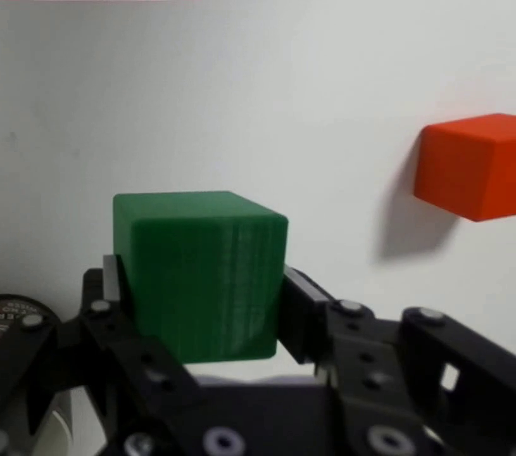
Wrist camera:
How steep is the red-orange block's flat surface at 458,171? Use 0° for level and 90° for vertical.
89°
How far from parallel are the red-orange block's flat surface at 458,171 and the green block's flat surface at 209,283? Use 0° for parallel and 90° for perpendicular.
89°
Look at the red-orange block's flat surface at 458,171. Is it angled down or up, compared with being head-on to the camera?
down
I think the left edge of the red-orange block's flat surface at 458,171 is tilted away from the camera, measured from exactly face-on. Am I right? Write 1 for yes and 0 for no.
1
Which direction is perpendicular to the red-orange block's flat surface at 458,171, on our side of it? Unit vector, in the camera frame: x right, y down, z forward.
[-0.91, 0.15, -0.39]
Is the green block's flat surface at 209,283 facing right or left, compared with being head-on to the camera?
right
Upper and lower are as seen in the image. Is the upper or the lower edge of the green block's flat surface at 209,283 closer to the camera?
upper
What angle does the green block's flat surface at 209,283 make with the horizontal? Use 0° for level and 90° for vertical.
9°
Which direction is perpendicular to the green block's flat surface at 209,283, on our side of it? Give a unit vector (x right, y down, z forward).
[0.39, 0.25, -0.89]
